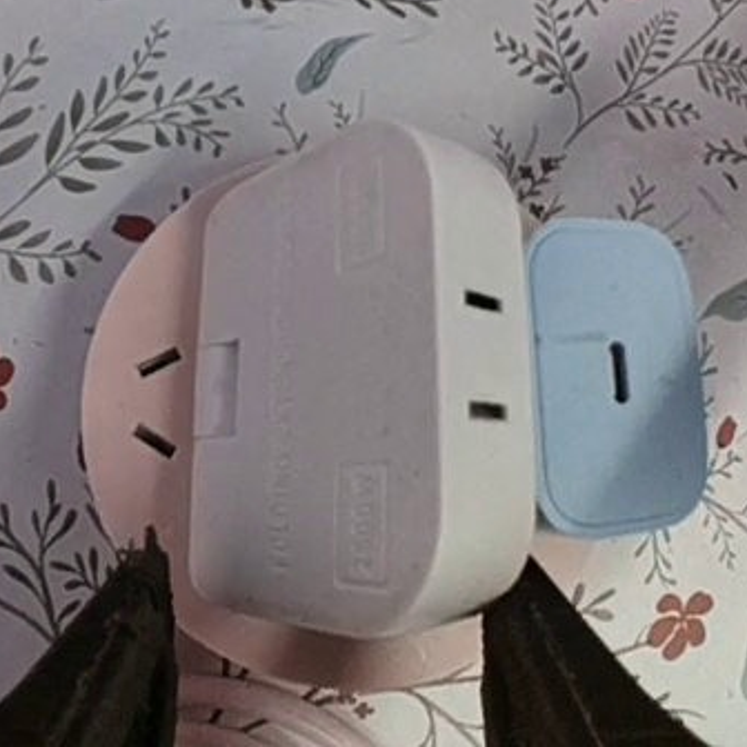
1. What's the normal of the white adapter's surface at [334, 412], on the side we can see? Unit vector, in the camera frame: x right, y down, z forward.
(-0.62, -0.13, -0.78)
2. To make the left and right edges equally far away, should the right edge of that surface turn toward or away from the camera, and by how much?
Turn it away from the camera by 41°.
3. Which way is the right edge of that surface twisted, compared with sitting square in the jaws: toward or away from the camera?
Toward.
